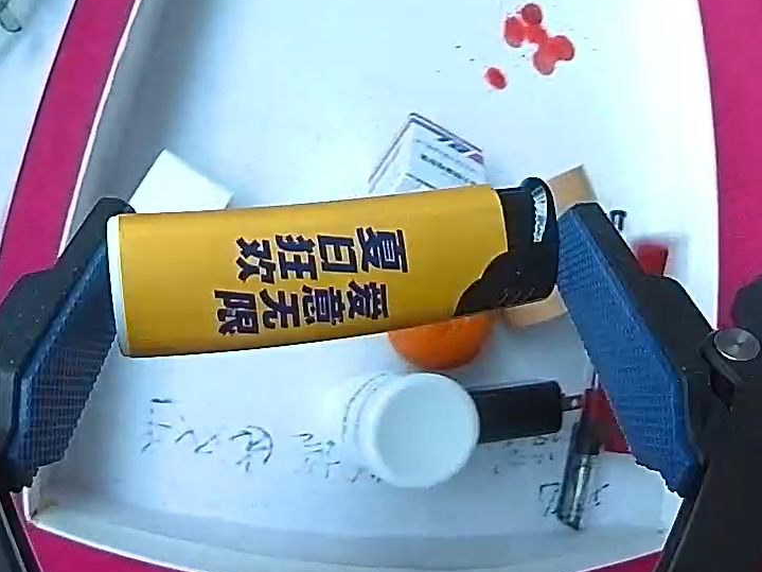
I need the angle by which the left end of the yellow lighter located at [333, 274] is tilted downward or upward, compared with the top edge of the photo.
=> Down by 7 degrees.
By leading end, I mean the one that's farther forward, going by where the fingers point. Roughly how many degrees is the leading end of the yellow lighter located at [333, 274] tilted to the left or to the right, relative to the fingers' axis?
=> Right by 75 degrees.
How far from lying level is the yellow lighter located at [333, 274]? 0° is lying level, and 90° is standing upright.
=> 4 degrees.
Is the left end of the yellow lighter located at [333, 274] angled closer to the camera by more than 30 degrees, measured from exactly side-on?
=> No.
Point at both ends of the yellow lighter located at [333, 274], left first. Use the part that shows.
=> [106, 294] and [558, 235]
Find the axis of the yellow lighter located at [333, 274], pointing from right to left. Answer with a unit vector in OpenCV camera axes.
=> x=-0.95, y=0.15, z=-0.28
